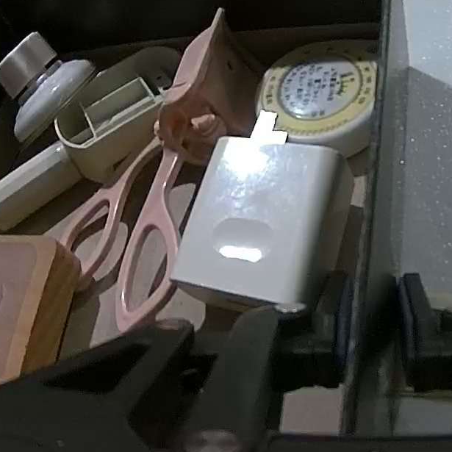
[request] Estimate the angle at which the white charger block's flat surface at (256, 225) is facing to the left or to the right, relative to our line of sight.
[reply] to the left by 22 degrees
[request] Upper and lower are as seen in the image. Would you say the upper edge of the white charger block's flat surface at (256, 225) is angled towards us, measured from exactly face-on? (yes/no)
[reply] no
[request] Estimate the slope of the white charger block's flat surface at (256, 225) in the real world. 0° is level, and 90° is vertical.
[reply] 7 degrees
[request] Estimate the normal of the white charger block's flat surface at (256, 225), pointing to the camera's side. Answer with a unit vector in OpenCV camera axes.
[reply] x=-0.39, y=-0.40, z=-0.83
